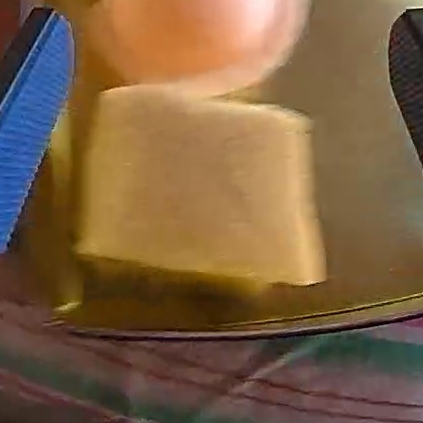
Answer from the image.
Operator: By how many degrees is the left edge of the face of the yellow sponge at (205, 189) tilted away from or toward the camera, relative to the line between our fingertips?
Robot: 13° toward
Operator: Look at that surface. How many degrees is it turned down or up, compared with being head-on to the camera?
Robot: 11° up
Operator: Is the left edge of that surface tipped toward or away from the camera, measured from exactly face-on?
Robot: toward
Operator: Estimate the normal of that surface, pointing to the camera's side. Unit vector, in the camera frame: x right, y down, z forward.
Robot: [0.21, -0.15, -0.97]
